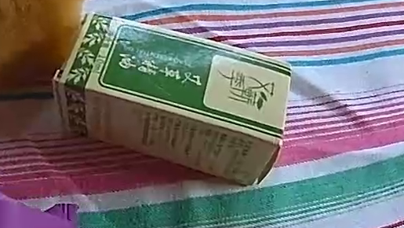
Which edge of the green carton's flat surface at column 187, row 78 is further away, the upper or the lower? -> Upper.
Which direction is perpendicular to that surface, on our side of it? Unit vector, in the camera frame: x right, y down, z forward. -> x=0.17, y=-0.49, z=-0.85
